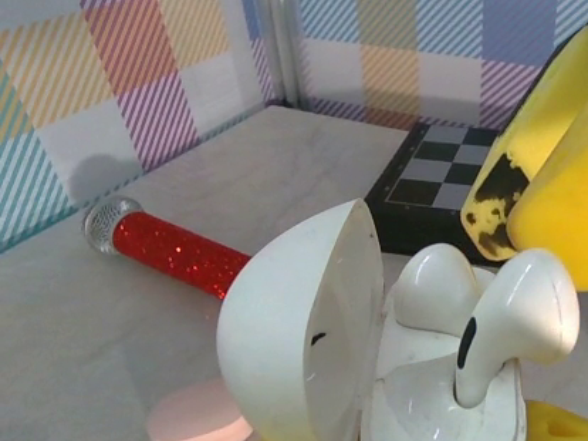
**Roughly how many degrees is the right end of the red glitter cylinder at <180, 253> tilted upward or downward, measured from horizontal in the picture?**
23 deg down

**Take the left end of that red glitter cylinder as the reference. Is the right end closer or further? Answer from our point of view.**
closer

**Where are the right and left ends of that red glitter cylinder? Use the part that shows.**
<239, 279> and <116, 226>

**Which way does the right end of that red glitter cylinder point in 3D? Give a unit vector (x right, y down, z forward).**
[0.77, 0.29, -0.57]

